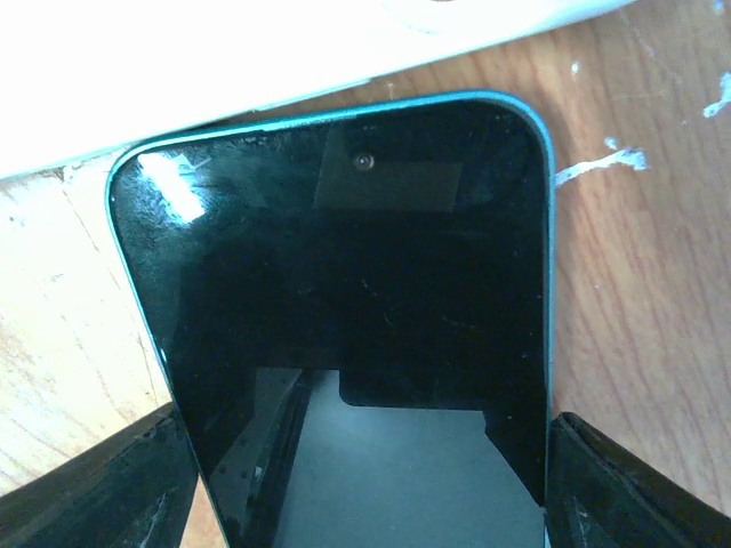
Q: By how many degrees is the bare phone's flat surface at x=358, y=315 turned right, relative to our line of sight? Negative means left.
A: -2
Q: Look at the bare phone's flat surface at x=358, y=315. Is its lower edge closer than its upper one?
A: Nope
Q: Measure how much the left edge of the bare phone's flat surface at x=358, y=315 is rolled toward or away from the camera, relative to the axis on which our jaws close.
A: 0 deg
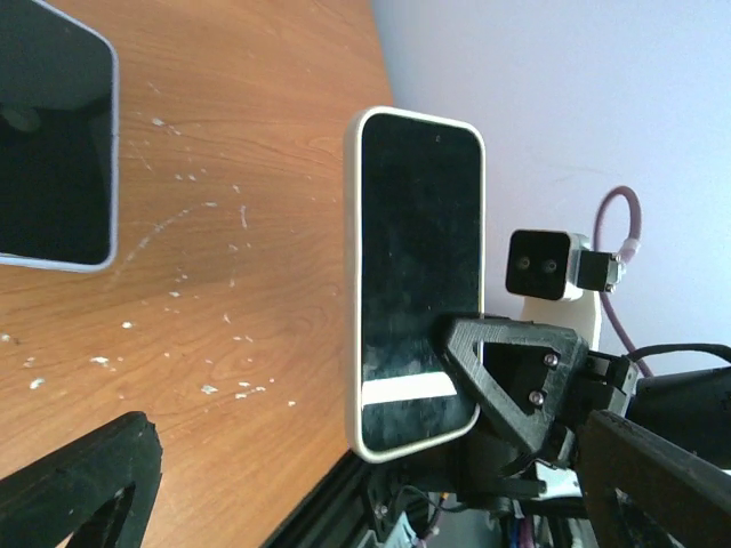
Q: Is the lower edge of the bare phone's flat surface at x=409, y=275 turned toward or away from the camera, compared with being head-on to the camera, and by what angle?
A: 6 deg away
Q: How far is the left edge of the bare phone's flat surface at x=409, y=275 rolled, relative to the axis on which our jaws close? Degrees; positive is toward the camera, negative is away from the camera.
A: 35
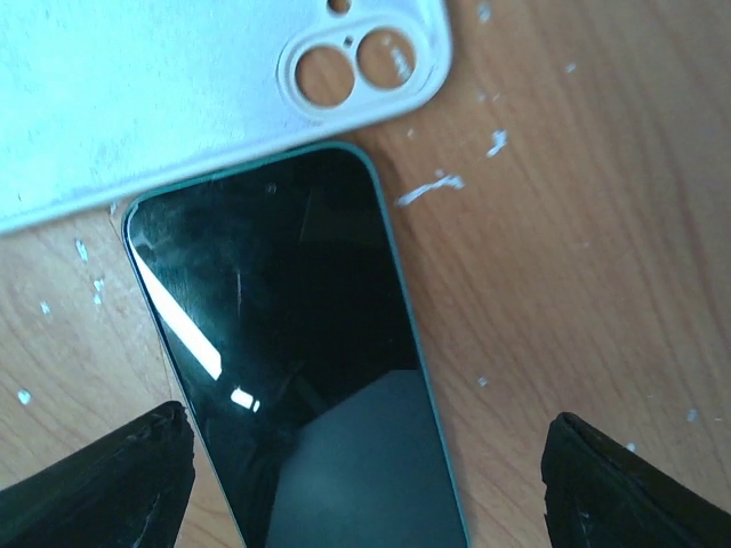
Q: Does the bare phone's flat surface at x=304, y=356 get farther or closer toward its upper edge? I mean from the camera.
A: Closer
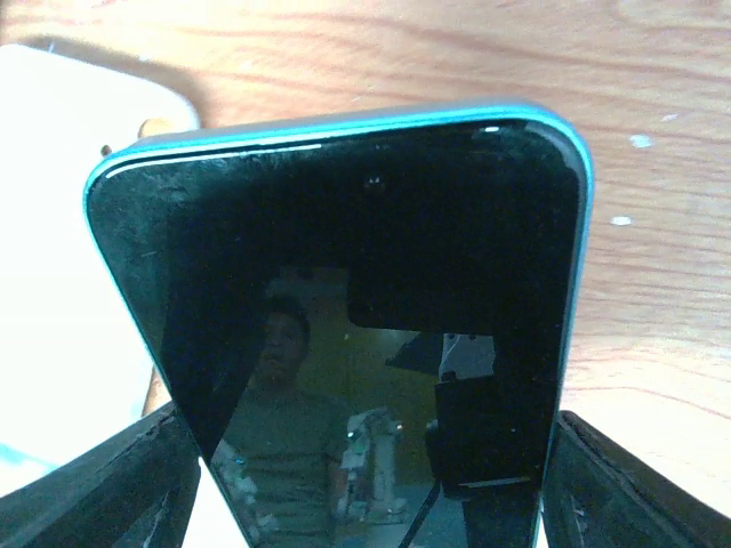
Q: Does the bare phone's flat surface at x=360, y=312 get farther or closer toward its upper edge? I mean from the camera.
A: Closer
